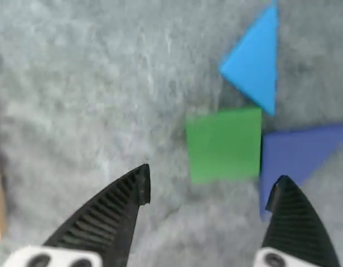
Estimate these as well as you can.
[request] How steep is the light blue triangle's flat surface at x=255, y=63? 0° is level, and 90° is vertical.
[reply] 1 degree.
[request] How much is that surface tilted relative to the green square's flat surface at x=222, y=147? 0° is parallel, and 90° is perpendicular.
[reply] 2 degrees.
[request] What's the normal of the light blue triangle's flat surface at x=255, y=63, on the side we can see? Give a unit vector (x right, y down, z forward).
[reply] (0.03, 0.36, -0.93)
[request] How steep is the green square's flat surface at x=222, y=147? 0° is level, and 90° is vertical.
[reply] 2 degrees.
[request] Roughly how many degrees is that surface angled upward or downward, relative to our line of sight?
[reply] 26 degrees downward.
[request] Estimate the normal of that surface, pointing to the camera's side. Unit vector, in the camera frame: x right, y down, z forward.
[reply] (0.01, 0.38, -0.93)
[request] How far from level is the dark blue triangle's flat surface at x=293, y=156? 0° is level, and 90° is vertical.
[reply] 1 degree.
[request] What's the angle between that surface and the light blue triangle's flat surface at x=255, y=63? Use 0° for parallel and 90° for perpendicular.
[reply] 1 degree.
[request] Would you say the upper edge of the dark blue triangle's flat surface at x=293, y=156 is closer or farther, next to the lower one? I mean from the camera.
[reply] Closer.
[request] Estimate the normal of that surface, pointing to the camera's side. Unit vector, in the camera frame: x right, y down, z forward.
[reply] (0.05, 0.37, -0.93)
